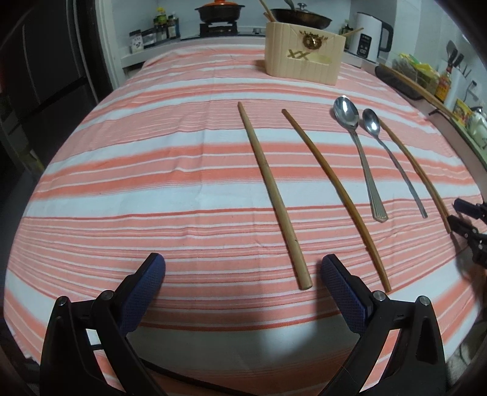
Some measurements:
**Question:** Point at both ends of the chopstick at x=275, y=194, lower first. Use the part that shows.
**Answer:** x=306, y=289 and x=237, y=102

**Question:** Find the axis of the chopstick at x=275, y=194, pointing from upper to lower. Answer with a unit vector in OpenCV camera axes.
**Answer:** [0.19, 0.79, -0.59]

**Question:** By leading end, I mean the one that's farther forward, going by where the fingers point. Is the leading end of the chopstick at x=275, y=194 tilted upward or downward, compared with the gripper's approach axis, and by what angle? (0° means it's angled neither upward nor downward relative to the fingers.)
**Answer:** 39 degrees upward.

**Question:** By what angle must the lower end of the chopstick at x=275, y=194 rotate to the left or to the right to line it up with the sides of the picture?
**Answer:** Turn it 20 degrees to the left.

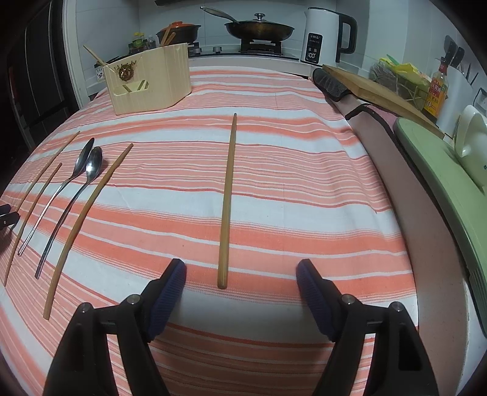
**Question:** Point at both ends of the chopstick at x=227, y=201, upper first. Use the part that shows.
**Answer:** x=235, y=113 and x=221, y=289

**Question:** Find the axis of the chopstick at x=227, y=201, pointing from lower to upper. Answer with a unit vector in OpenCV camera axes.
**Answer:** [0.01, -0.75, 0.66]

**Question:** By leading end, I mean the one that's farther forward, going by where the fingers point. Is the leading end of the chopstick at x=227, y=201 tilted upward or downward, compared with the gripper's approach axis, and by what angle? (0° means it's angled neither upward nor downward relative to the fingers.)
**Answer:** 38 degrees upward.

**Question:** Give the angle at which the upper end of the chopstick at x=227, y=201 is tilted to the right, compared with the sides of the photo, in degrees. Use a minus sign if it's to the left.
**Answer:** 4

